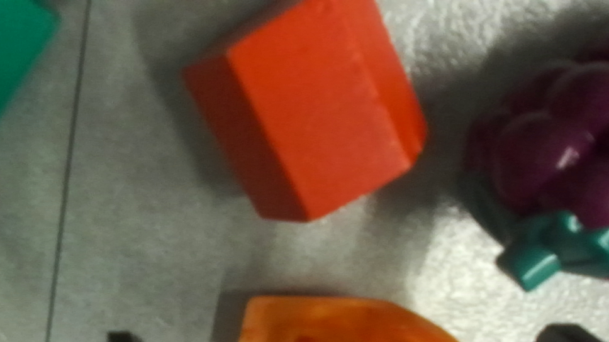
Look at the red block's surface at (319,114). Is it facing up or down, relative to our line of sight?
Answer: Down
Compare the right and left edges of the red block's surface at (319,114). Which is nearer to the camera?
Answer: Left
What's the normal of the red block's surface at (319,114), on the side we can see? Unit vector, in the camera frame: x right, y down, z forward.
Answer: [0.21, 0.21, -0.95]
